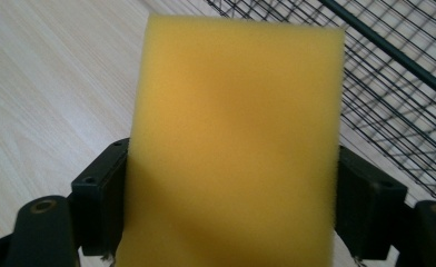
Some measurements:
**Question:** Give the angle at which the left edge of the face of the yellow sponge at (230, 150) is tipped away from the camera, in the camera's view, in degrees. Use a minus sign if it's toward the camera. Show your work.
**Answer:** Normal (right, down, forward): (0.01, -0.04, -1.00)
Result: -3

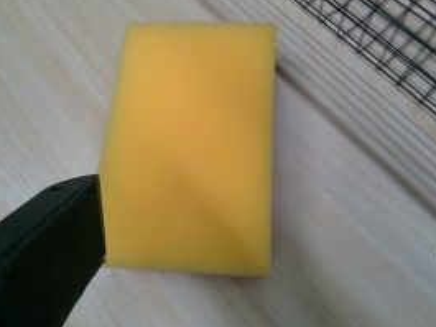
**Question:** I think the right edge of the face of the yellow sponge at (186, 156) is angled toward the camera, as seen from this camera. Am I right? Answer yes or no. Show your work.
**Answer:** Normal (right, down, forward): (-0.14, -0.29, -0.95)
Result: Yes

